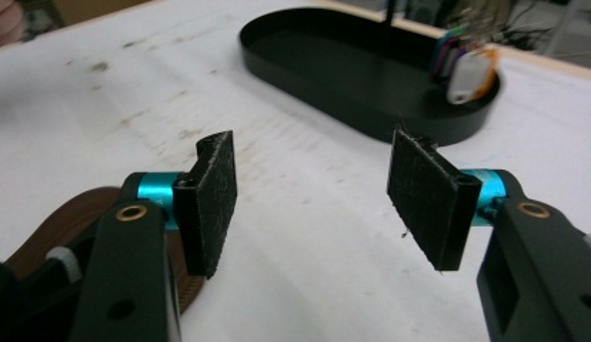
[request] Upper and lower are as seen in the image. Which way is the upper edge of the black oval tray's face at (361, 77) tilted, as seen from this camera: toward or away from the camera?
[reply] Away.
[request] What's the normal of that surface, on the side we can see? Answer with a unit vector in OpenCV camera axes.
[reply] (-0.04, -0.69, -0.72)
